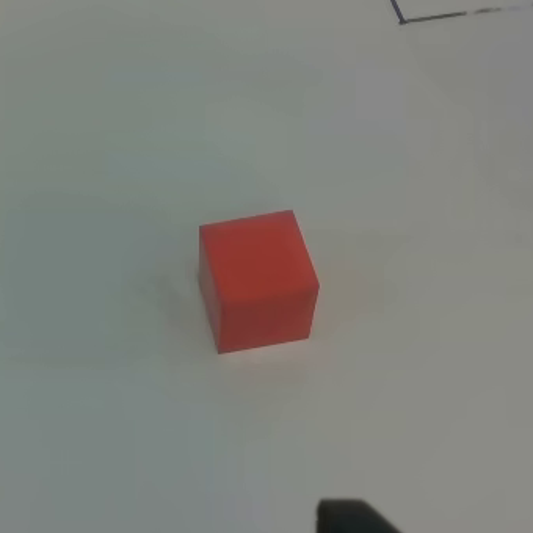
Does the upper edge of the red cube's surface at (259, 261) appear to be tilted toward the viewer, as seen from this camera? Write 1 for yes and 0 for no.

0

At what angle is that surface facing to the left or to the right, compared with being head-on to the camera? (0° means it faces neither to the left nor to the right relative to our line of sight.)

right by 3°

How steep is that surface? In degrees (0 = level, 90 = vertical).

5°

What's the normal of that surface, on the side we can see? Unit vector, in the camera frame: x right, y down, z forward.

(0.05, -0.56, -0.83)

